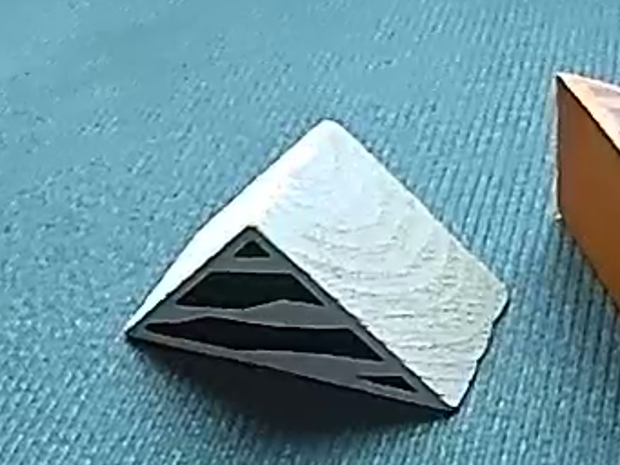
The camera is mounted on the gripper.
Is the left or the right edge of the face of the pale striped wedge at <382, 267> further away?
right

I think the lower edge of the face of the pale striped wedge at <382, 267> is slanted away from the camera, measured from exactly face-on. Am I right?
no

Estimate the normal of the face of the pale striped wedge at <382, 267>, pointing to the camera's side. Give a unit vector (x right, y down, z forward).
x=0.57, y=-0.47, z=-0.67

